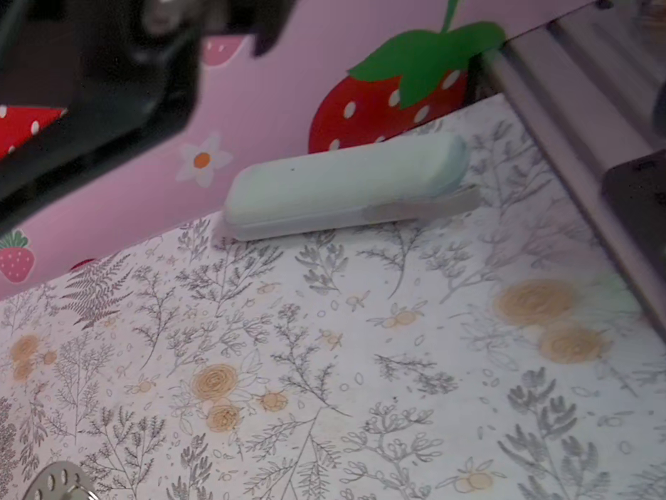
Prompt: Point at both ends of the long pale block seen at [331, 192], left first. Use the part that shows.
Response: [214, 210] and [483, 169]

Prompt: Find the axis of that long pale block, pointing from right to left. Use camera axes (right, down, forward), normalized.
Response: [-0.98, -0.03, 0.22]

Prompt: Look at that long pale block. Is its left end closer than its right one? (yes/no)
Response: No.

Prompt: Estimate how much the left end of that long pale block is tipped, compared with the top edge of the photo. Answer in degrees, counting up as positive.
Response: -9

